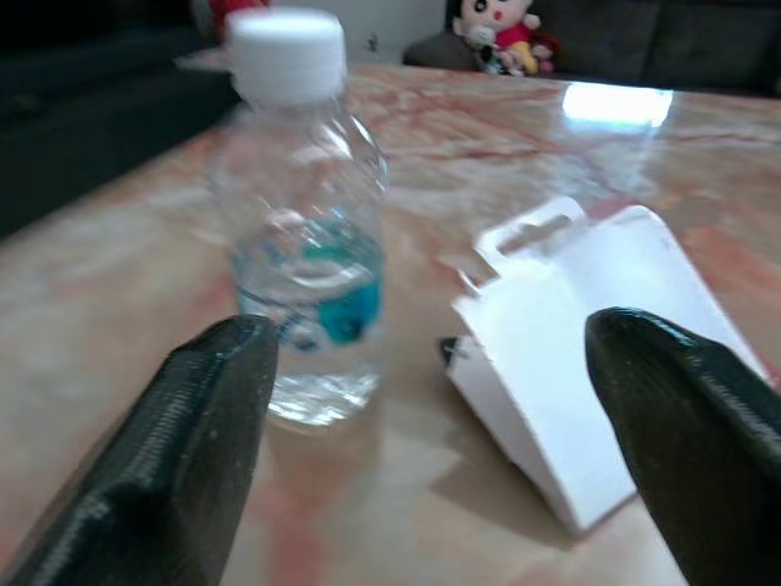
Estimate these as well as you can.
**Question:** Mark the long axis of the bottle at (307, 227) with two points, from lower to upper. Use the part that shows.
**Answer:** (341, 421) and (270, 7)

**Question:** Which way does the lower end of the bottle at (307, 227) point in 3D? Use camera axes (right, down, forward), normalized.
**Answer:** x=0.08, y=0.87, z=0.48

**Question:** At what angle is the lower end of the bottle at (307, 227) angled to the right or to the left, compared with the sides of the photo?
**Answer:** 10 deg right

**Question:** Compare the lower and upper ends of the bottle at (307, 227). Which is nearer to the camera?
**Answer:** upper

